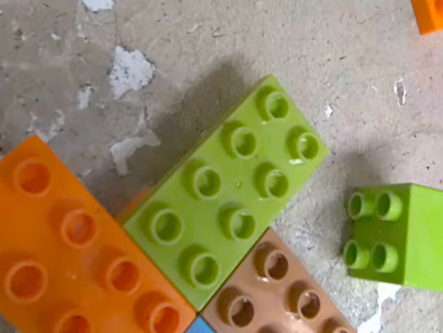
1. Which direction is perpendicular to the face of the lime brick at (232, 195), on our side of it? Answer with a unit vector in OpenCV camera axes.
[0.39, -0.06, -0.92]
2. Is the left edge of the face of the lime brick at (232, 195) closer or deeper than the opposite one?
Closer
